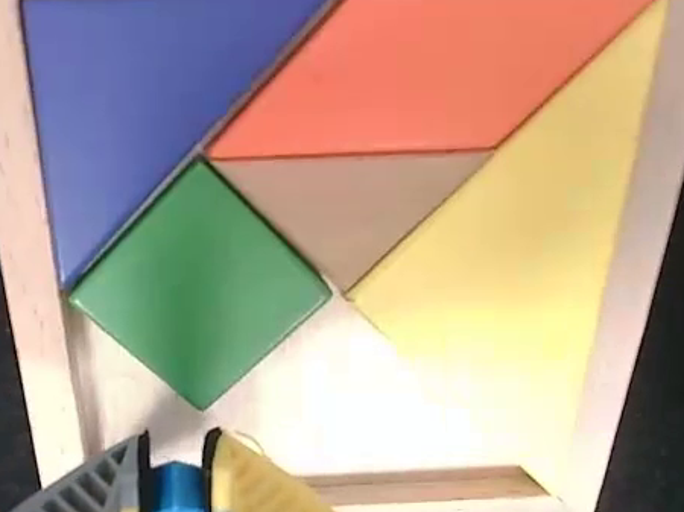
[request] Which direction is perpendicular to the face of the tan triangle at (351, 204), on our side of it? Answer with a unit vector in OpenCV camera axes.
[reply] (0.24, 0.33, -0.92)
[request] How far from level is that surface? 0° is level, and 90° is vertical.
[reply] 1°
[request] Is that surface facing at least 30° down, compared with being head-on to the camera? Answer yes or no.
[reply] no
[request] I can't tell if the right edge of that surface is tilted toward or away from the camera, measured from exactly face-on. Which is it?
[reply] away
